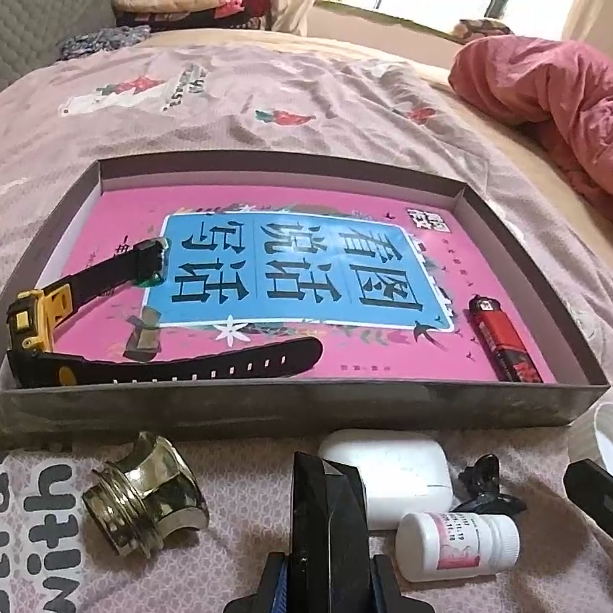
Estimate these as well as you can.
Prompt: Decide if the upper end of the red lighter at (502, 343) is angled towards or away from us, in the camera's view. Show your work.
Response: Ends: upper (473, 297); lower (529, 390)
Axis, lower to upper (right, down, forward): x=-0.20, y=-0.65, z=0.73
Result: Away.

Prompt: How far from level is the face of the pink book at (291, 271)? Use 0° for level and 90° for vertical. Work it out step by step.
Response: Normal (right, down, forward): x=0.16, y=-0.74, z=-0.65
Up: x=0.19, y=-0.72, z=-0.67
Result: 2 degrees.

